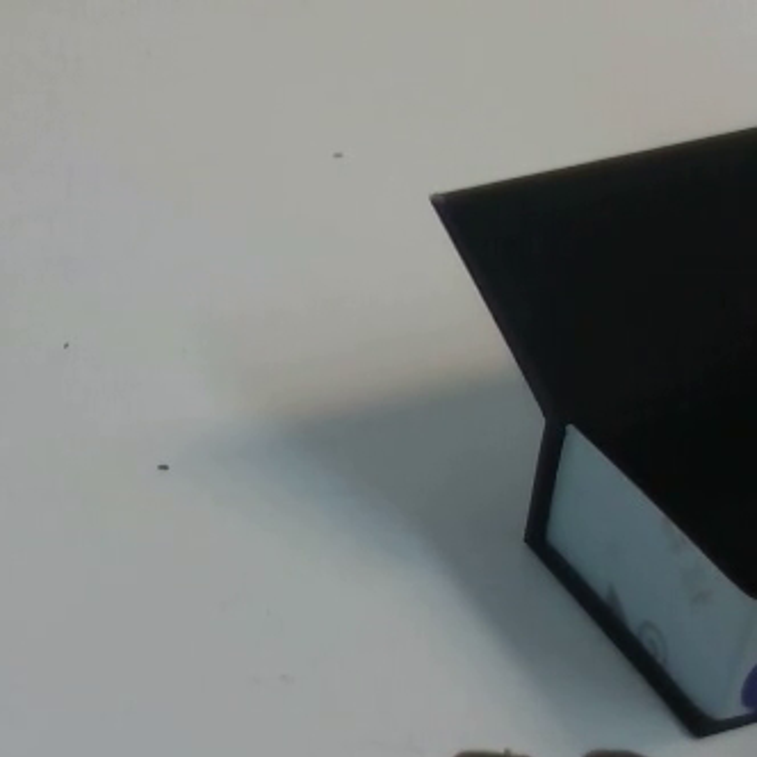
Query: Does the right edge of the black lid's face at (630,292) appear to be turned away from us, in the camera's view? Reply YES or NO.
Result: YES
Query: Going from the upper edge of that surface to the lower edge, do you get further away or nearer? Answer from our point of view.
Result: Nearer.
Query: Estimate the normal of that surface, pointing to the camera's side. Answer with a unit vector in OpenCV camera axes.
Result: x=0.18, y=-0.67, z=-0.73
